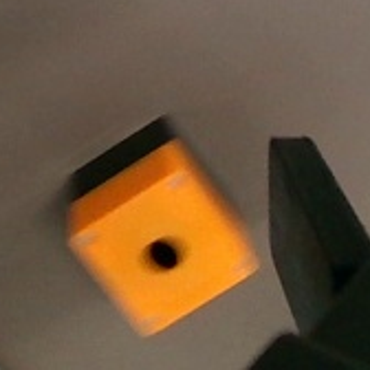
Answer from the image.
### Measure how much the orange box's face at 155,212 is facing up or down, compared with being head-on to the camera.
32° down

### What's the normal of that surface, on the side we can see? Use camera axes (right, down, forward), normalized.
[0.15, 0.51, -0.85]

